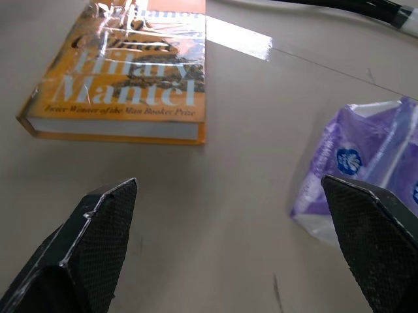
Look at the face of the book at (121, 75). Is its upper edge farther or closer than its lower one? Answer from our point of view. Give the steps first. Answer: Normal (right, down, forward): (0.06, -0.55, -0.83)
Result: Farther.
